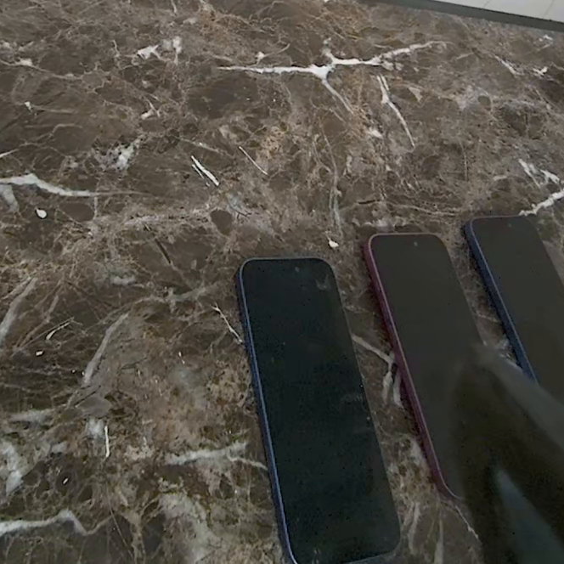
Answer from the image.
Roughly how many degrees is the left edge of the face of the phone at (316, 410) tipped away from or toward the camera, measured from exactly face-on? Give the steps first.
Normal (right, down, forward): x=0.47, y=-0.28, z=-0.84
Result: 31 deg toward

